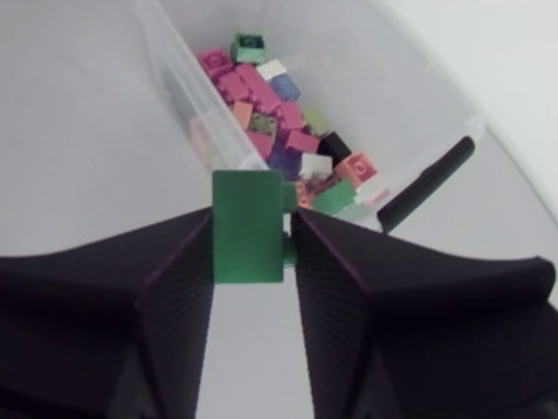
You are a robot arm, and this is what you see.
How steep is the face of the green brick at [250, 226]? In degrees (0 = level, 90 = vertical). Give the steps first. Normal (right, down, forward): x=0.07, y=-0.01, z=-1.00
Up: x=0.25, y=-0.30, z=-0.92
Result: 20 degrees
